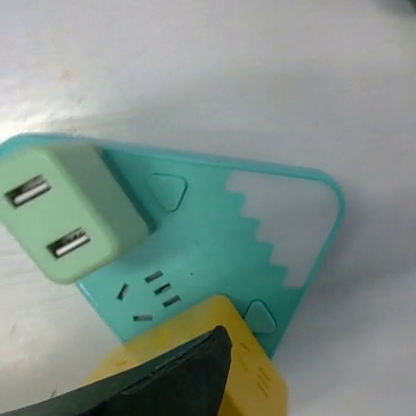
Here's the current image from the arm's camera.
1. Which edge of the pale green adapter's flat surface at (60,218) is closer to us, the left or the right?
Right.
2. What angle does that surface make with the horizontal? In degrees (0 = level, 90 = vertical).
13 degrees.
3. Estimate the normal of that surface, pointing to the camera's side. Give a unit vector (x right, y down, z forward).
[-0.13, 0.16, -0.98]
